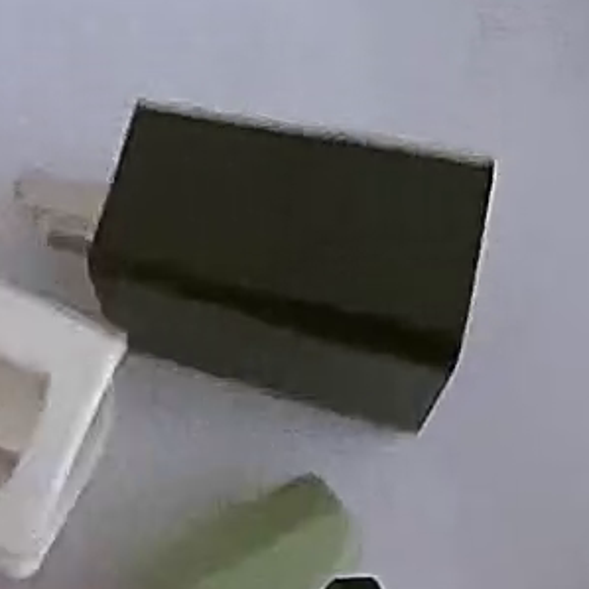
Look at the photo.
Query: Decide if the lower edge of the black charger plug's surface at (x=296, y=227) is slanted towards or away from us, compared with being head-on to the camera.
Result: towards
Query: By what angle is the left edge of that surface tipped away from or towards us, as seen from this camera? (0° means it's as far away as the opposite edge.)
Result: 2 degrees away
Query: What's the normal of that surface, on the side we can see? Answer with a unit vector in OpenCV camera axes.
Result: (-0.03, -0.27, -0.96)
